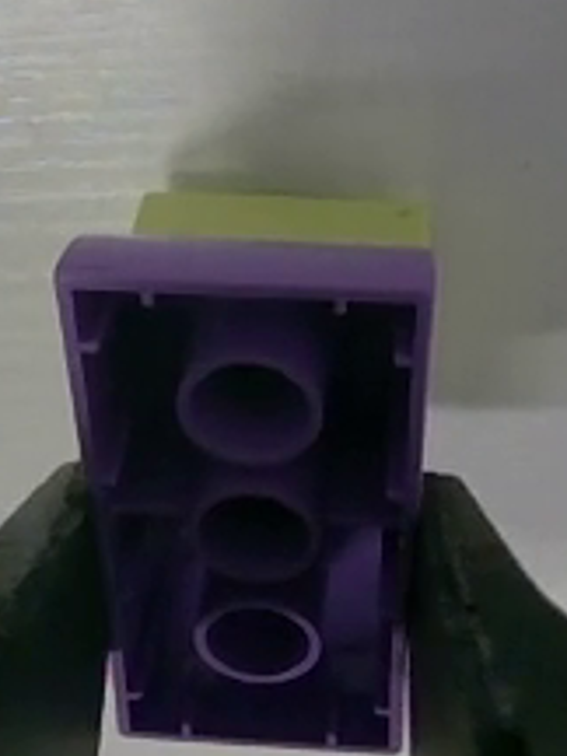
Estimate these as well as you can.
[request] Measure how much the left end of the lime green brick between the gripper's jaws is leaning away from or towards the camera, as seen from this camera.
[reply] 0 deg
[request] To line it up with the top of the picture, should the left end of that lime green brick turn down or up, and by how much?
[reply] Turn it down by 3 deg
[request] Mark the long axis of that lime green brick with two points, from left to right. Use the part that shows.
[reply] 135,212 and 429,225
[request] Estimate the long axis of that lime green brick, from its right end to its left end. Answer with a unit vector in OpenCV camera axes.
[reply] [-1.00, -0.04, -0.01]
